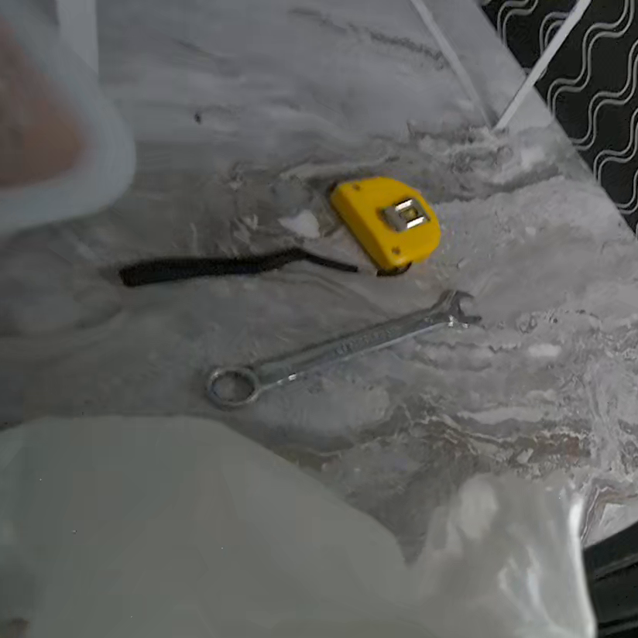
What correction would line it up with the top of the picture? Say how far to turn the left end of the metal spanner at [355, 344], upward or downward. turn it 19 deg up
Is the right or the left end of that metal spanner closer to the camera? left
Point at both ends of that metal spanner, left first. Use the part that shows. [207, 396] and [474, 301]
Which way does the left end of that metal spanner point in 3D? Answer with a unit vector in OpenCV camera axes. [-0.85, 0.35, -0.38]
